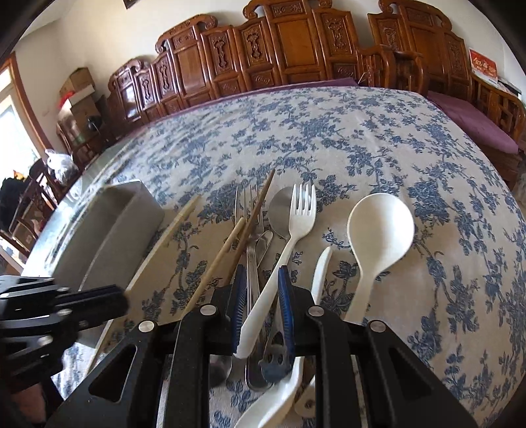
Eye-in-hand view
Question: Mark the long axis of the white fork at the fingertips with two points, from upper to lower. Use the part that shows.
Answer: column 313, row 185 and column 237, row 357

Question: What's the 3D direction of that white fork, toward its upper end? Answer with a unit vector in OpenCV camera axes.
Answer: (0.40, -0.71, 0.58)

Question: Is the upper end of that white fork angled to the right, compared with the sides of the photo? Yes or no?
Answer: Yes

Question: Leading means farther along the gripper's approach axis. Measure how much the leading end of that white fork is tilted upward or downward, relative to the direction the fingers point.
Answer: 38 degrees up

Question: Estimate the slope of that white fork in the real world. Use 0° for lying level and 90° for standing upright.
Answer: 3 degrees

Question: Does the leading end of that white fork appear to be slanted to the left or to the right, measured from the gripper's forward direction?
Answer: Right

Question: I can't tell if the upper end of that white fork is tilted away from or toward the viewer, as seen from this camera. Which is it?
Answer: Away

